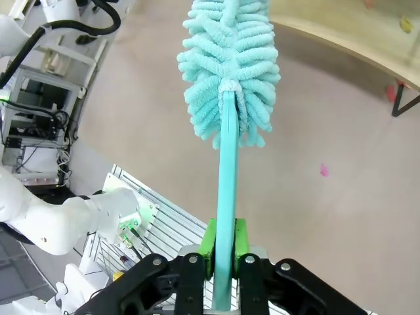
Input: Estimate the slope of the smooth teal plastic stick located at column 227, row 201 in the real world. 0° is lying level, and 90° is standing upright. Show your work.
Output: Ends: upper column 231, row 91; lower column 220, row 310
Axis, lower to upper (right, down, forward): x=0.05, y=-0.98, z=0.19
Up: x=-0.37, y=-0.02, z=-0.93
Result: 10°
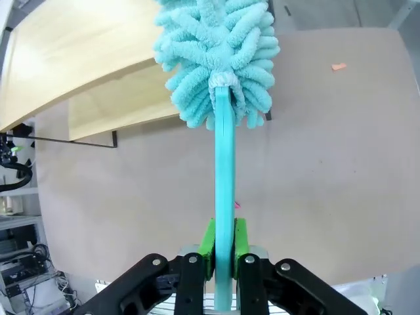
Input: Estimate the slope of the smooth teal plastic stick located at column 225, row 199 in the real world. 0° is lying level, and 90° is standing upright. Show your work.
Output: Ends: lower column 223, row 310; upper column 224, row 87
Axis, upper to lower (right, down, forward): x=0.00, y=1.00, z=-0.08
Up: x=-0.27, y=-0.02, z=-0.96
Result: 3°
